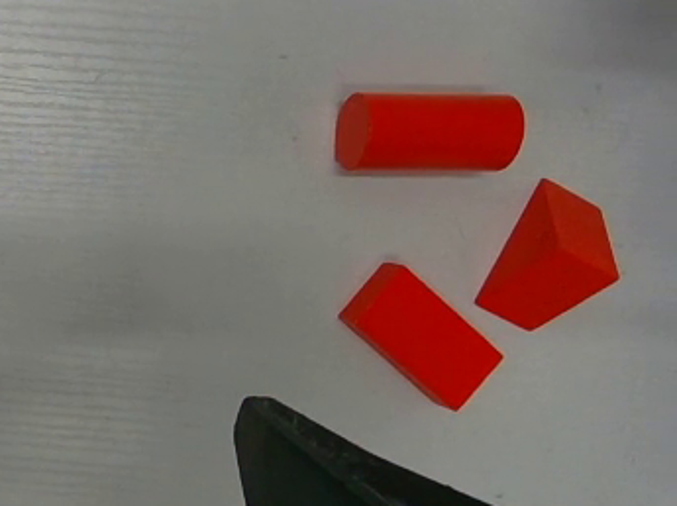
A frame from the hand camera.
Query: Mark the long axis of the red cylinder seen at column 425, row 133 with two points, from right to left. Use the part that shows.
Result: column 524, row 132 and column 335, row 135
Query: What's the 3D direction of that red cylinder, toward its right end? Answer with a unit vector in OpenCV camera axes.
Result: x=0.92, y=-0.01, z=0.38
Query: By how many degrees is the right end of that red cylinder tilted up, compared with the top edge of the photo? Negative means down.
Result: 1
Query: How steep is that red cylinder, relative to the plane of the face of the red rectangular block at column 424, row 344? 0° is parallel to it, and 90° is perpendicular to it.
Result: 0°
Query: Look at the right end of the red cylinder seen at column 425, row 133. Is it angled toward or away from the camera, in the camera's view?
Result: away from the camera
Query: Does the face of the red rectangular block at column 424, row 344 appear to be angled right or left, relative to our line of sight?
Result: right
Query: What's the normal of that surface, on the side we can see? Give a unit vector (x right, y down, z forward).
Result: x=0.37, y=0.06, z=-0.93
